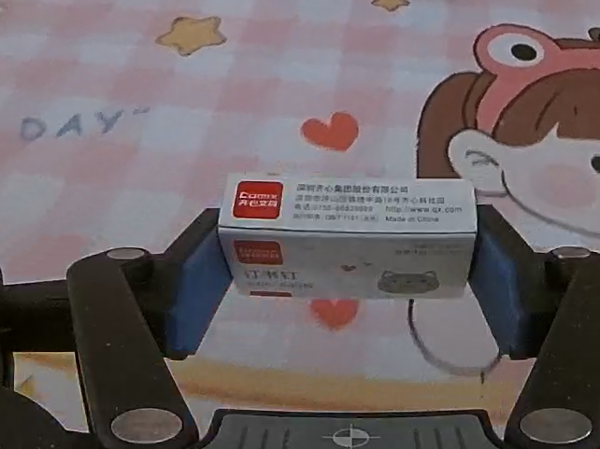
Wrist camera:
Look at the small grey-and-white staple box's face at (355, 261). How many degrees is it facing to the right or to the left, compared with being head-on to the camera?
4 degrees to the left.
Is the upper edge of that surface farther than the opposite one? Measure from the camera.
No.
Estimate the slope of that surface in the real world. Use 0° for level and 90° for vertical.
89 degrees.
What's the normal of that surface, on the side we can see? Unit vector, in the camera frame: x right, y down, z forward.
(-0.10, 0.76, -0.64)
